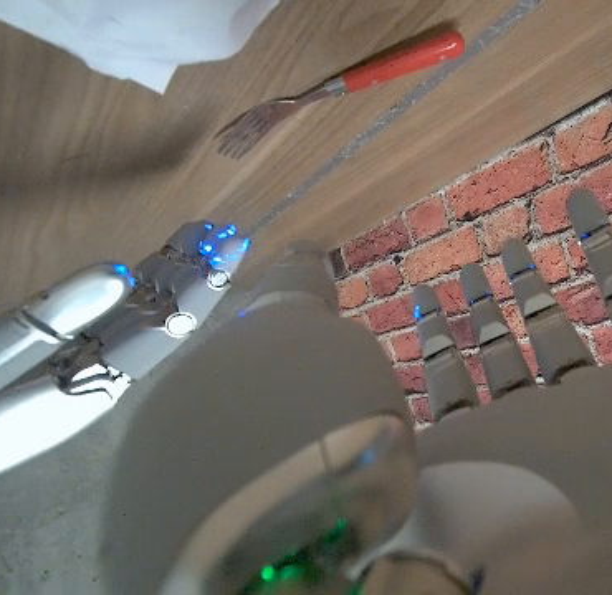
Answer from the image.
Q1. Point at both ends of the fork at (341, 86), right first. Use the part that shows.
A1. (463, 38) and (210, 138)

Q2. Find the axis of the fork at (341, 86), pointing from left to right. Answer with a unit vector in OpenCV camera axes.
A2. x=0.79, y=-0.22, z=-0.58

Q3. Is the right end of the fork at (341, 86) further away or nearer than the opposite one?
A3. Nearer

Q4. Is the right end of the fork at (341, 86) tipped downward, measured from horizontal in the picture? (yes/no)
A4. No

